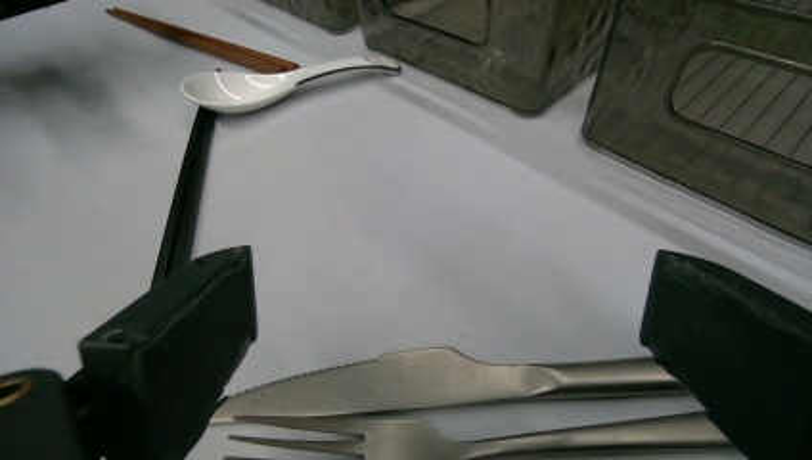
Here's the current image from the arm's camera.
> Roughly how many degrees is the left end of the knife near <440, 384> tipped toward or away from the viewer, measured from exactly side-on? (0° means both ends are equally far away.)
Away by 2 degrees.
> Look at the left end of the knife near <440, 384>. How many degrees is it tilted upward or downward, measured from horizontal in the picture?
Down by 3 degrees.
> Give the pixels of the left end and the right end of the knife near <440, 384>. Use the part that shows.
<213, 396> and <680, 371>
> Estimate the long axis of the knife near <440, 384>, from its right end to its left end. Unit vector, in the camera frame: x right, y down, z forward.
(-0.99, 0.08, 0.08)
